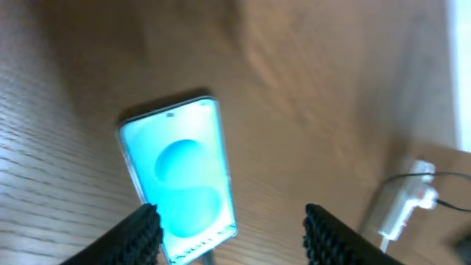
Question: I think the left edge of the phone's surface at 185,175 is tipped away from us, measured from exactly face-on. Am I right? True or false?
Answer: False.

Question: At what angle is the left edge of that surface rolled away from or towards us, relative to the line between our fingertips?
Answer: 35 degrees towards.

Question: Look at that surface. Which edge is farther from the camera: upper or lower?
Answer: Lower.

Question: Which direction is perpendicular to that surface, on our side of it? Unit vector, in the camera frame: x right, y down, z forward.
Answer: (0.56, 0.29, -0.78)

